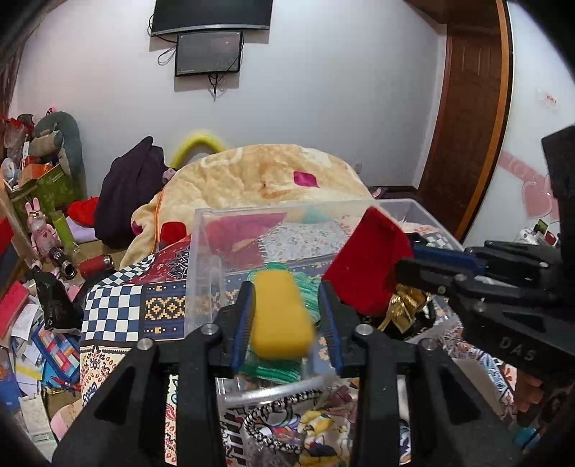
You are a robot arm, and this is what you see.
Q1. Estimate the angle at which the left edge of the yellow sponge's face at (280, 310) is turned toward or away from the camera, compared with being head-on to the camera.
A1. 2° away from the camera.

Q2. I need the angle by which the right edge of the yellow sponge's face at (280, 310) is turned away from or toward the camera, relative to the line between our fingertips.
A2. 1° toward the camera.

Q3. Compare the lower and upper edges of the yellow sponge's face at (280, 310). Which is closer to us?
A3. The lower edge.

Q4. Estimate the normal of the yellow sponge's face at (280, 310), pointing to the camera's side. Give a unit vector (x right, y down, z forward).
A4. x=0.00, y=-0.86, z=-0.52

